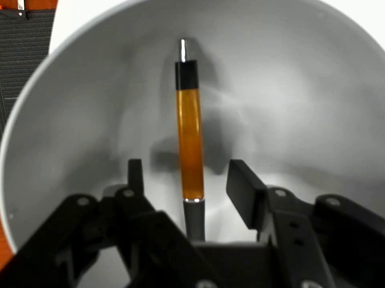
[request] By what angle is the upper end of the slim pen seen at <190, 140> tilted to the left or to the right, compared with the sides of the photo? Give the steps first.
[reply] Ends: upper <185, 39>; lower <195, 241>
Result: 3 degrees left
